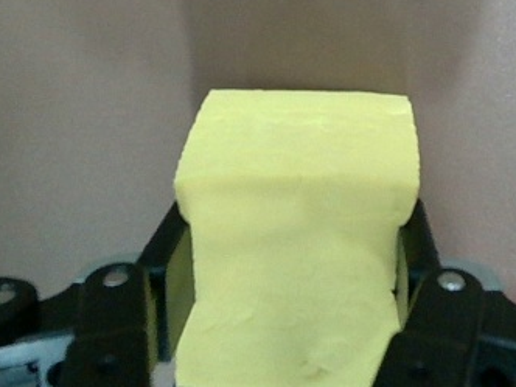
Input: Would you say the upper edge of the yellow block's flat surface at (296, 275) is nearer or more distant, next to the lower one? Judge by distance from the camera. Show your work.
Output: Normal (right, down, forward): x=-0.13, y=0.43, z=-0.89
Result: Nearer.
